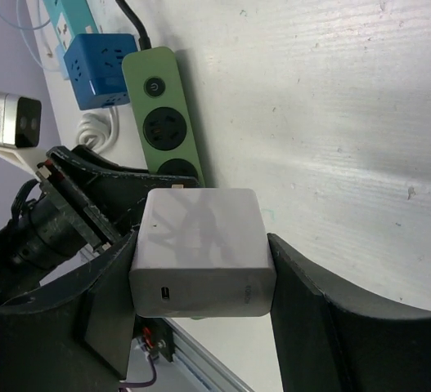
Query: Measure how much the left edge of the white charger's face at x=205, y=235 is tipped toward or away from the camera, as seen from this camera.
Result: 1 degree toward.
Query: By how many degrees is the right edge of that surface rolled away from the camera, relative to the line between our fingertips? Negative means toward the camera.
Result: 1
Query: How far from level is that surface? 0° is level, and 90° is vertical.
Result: 84 degrees.
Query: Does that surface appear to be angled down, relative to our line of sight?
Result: No.
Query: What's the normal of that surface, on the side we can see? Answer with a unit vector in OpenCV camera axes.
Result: (0.03, -0.82, -0.58)
